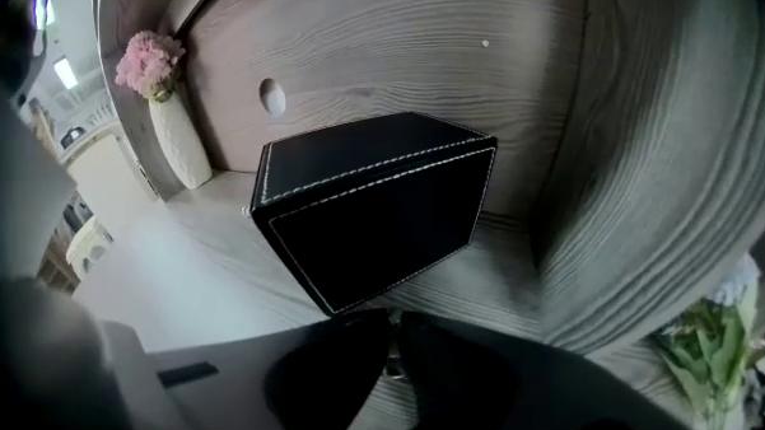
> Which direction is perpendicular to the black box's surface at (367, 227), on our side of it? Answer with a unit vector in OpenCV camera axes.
x=0.44, y=0.51, z=-0.74
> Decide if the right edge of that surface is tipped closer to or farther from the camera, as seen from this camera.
Farther.
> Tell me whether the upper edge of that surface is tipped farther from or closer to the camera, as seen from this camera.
Closer.
